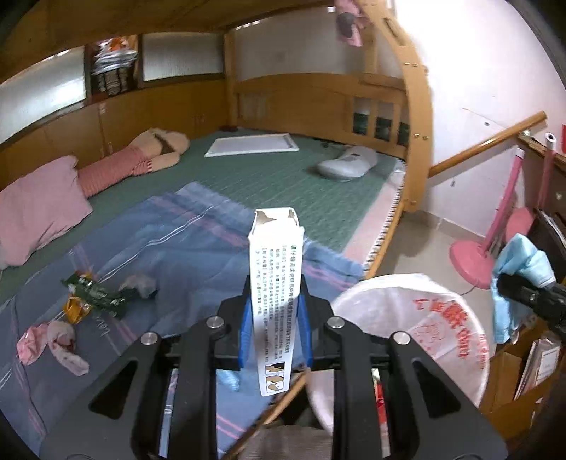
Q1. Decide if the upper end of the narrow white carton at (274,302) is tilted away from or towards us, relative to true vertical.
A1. Away from us.

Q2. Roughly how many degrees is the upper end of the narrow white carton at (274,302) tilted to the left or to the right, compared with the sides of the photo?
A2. 0 degrees.

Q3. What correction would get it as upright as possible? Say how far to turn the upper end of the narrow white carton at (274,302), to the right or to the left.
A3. Turn it to the left by 1 degree.

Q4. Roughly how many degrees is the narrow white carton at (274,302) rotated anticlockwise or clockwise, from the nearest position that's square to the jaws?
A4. 0 degrees.

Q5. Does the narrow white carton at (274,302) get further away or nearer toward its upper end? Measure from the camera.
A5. Nearer.

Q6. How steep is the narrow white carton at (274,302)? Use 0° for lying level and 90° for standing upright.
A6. 72 degrees.

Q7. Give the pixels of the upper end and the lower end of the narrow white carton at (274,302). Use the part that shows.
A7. (275,207) and (274,396)

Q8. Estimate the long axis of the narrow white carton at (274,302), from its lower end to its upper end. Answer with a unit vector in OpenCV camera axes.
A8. [0.01, -0.95, -0.32]

